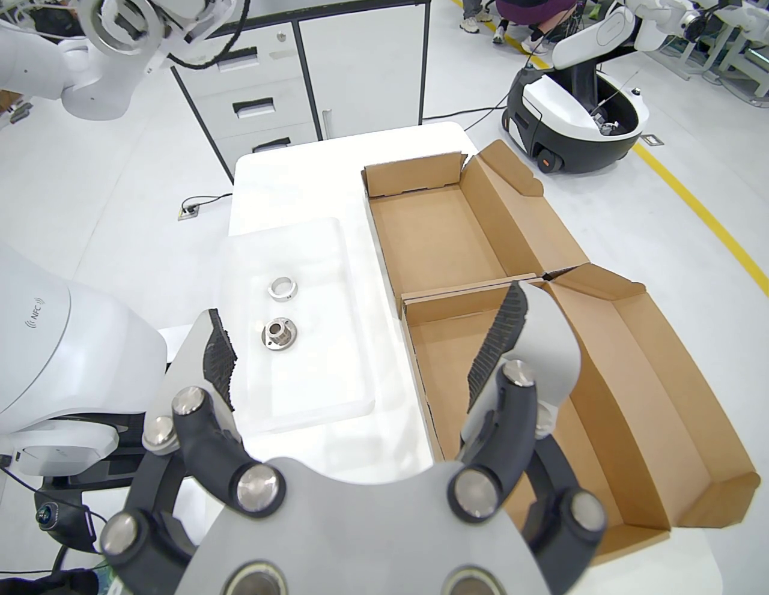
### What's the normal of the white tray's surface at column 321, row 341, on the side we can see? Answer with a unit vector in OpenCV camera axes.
(-0.03, -0.50, -0.86)

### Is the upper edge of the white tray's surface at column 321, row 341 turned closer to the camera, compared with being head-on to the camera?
no

